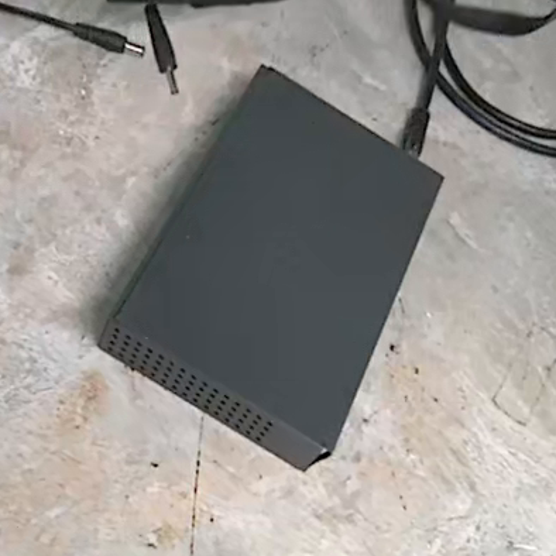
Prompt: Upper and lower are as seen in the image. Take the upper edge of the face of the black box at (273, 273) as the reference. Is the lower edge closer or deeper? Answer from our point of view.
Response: closer

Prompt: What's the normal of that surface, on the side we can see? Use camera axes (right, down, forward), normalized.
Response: x=0.34, y=-0.51, z=-0.79

